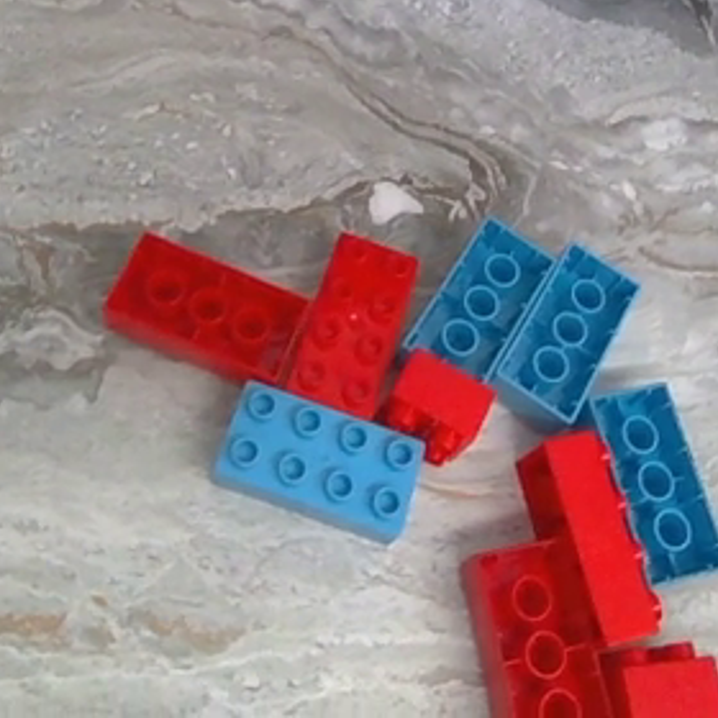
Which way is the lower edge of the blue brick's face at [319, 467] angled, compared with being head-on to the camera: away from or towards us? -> towards
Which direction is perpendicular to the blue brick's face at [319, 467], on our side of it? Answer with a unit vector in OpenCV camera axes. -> [0.16, -0.27, -0.95]
